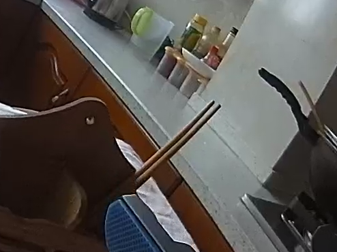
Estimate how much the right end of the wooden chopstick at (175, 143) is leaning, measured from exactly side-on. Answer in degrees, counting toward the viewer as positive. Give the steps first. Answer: Ends: right (217, 102); left (131, 182)
Axis, left to right (right, down, forward): (0.73, -0.63, 0.26)
Result: -15
